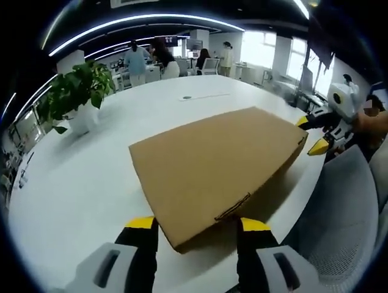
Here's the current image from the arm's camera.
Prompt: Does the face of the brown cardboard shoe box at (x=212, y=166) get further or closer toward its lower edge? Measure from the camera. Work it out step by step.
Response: Normal (right, down, forward): x=-0.06, y=-0.78, z=-0.63
Result: Closer

